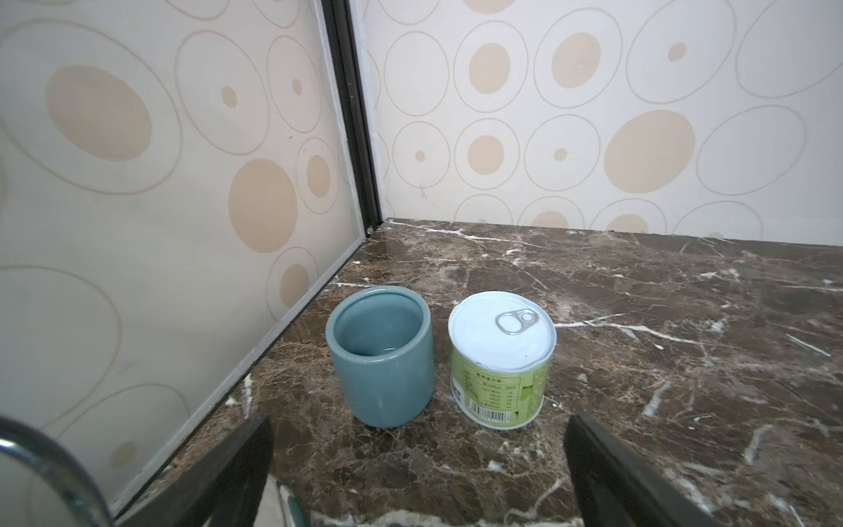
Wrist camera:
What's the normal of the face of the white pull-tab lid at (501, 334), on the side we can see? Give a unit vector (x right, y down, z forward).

(-0.06, -0.82, -0.56)

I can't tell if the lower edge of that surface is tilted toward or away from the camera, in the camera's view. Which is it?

toward

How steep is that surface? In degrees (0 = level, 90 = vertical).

2°

